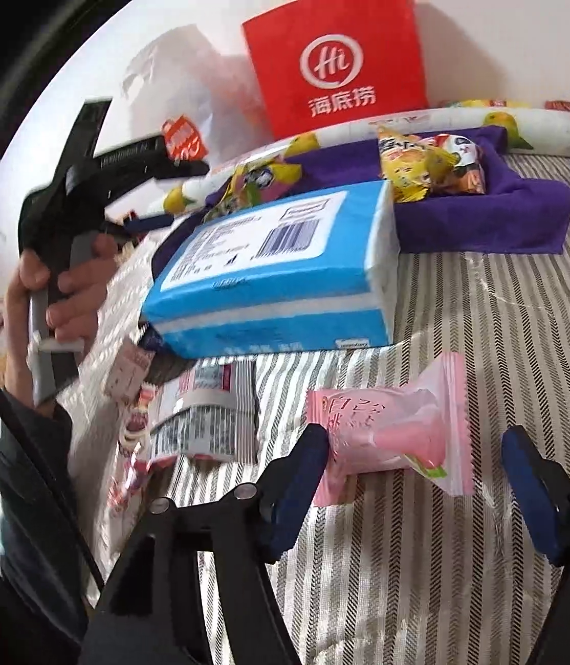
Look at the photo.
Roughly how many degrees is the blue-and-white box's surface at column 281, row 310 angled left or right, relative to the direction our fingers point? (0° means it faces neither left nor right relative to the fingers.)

Left by 2°

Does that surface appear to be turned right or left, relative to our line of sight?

Left

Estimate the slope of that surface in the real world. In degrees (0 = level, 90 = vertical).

88°

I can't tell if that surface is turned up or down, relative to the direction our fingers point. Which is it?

Down

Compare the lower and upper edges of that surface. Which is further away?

The lower edge

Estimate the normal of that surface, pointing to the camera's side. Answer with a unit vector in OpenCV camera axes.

[-0.29, 0.74, -0.61]

